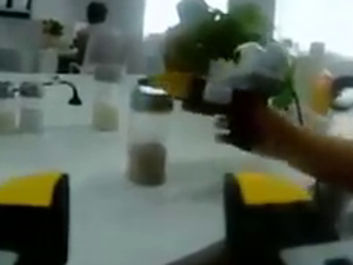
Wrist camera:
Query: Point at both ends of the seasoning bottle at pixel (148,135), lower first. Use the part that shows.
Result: (143,184) and (152,85)
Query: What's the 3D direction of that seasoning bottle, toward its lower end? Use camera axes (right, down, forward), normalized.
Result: [-0.10, 0.95, 0.30]
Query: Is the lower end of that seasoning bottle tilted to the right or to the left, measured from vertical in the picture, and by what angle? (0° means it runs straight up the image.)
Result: 5 degrees to the left
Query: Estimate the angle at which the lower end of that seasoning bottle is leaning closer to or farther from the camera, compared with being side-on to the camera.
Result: 19 degrees farther from the camera
